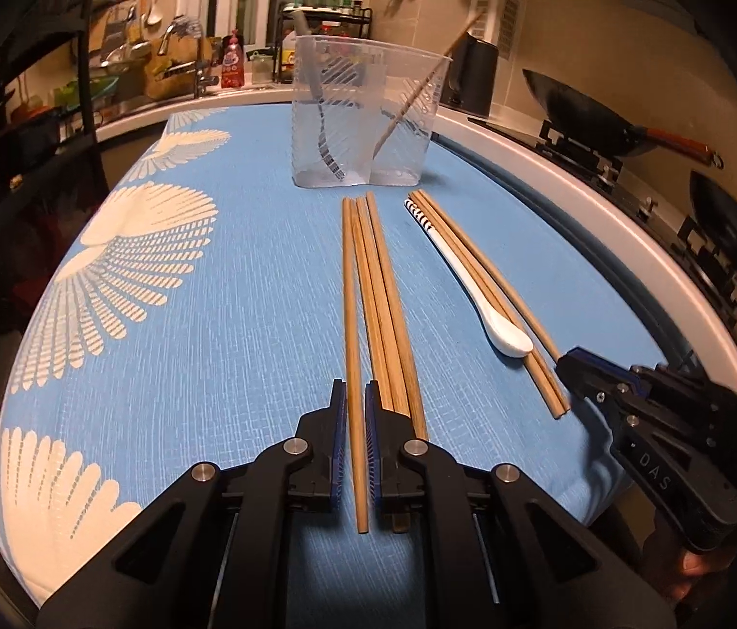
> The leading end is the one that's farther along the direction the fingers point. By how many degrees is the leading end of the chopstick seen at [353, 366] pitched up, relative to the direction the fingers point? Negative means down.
31
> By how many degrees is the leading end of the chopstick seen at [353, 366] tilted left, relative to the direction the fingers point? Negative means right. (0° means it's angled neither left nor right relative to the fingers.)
3
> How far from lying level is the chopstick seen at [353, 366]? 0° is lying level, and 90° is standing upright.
1°
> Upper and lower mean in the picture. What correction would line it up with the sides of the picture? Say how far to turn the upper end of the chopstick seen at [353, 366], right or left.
turn it 3° right
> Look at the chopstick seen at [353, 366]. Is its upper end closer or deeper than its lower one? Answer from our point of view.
deeper
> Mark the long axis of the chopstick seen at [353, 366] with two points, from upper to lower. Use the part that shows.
[345, 198] and [362, 533]
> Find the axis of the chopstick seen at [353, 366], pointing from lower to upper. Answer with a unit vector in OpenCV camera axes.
(-0.08, -0.72, 0.69)
